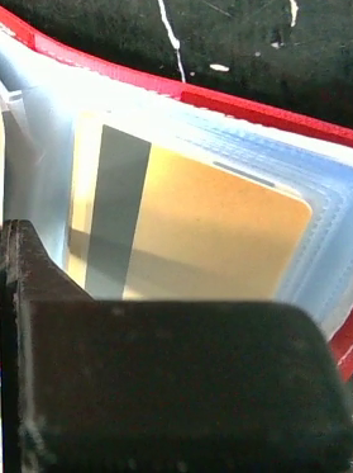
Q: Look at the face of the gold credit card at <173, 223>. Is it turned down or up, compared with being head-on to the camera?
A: down
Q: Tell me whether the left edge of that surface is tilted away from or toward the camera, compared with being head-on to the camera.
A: away
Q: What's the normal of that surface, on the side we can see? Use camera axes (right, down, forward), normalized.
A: x=-0.47, y=0.52, z=-0.71
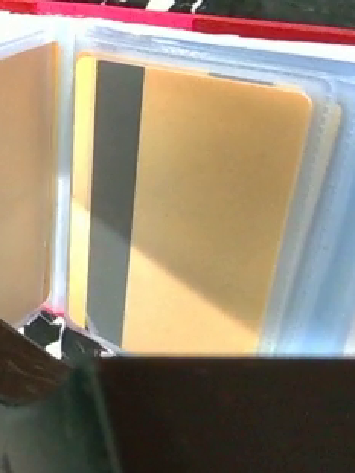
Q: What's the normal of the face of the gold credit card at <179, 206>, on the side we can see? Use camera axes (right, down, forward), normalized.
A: x=-0.47, y=0.41, z=-0.78
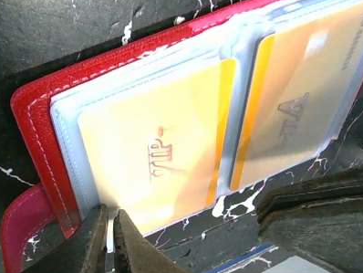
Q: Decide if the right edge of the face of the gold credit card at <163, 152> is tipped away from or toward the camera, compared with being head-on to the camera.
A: away
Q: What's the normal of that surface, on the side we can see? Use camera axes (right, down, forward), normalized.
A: x=0.53, y=0.60, z=-0.60
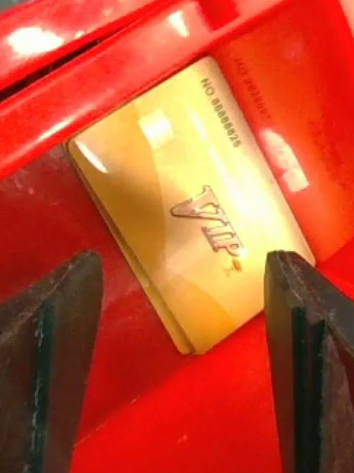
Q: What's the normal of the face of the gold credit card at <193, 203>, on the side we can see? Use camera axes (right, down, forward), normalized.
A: x=0.30, y=0.24, z=-0.92
